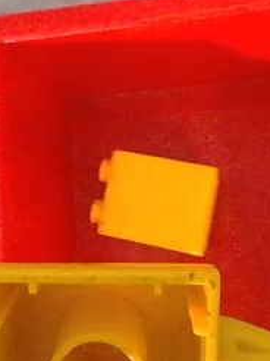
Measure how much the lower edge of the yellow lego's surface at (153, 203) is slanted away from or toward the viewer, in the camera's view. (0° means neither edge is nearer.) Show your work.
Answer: Normal (right, down, forward): (-0.16, -0.05, -0.99)
Result: toward the viewer by 1 degree
